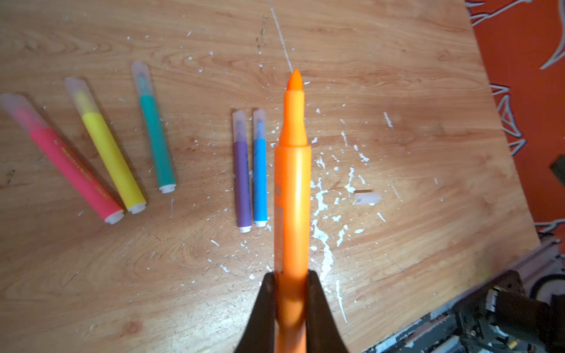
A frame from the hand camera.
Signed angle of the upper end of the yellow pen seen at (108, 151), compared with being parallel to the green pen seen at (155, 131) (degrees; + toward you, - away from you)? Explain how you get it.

Ends: upper (71, 77); lower (139, 212)
Axis, lower to upper (right, down, forward): [-0.47, -0.88, -0.02]
Other ends: upper (138, 61); lower (169, 192)
Other axis, lower to upper: [-0.29, -0.96, 0.05]
Result: -4

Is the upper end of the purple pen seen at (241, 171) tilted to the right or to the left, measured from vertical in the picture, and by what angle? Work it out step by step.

Ends: upper (238, 110); lower (244, 232)
Result: 3 deg to the left

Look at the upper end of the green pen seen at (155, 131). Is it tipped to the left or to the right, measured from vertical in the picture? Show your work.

Ends: upper (138, 61); lower (169, 192)
Result: to the left

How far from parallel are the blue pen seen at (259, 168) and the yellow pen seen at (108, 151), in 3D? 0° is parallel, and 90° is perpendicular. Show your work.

Ends: upper (259, 109); lower (260, 226)
Axis, lower to upper (right, down, forward): [-0.02, -0.99, 0.16]
Other ends: upper (71, 77); lower (139, 212)
Other axis, lower to upper: [-0.47, -0.88, -0.02]
Result: 29 deg

